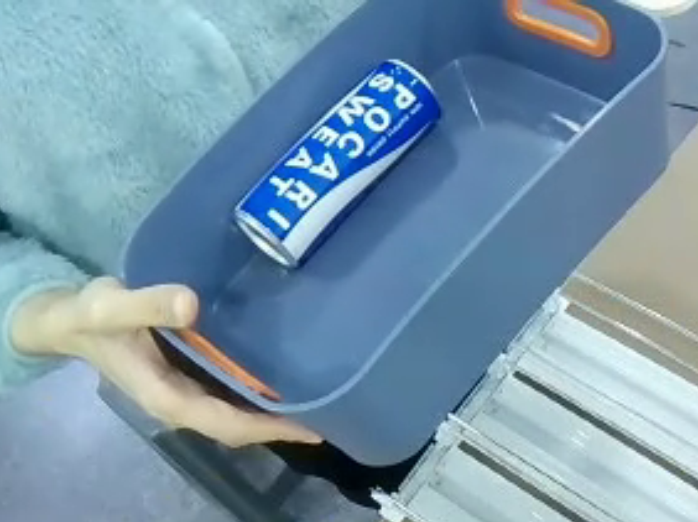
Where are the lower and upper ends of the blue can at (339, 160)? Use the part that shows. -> (261, 249) and (421, 74)
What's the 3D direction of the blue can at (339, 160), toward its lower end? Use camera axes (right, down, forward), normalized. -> (-0.62, 0.75, -0.22)
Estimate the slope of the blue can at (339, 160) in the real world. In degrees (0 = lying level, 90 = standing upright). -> 1°
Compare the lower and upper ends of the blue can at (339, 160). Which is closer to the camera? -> lower
